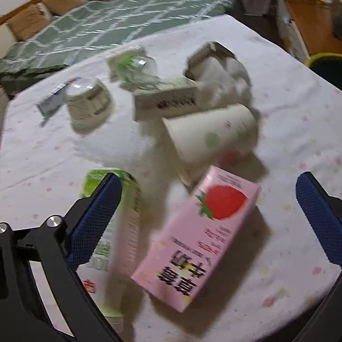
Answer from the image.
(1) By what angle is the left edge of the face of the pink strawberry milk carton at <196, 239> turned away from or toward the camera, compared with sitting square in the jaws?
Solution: 5 degrees away
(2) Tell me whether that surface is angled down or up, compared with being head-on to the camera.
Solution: up
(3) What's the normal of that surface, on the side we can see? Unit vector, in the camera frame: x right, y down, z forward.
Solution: [-0.20, -0.52, -0.83]
